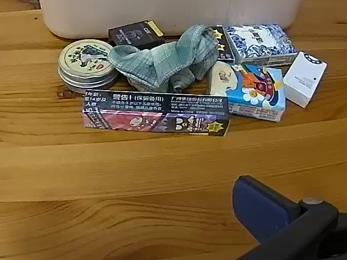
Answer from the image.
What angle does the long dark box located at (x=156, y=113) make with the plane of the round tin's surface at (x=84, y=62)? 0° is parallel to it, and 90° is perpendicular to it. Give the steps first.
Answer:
Ends: right (x=229, y=119); left (x=82, y=106)
Axis, left to right (right, down, forward): x=0.99, y=0.09, z=0.09
Other normal: x=0.12, y=-0.62, z=-0.77
Result: 0°
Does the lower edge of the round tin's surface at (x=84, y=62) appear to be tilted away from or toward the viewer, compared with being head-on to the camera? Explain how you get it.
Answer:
Normal (right, down, forward): x=0.12, y=-0.62, z=-0.77
Result: Toward the viewer
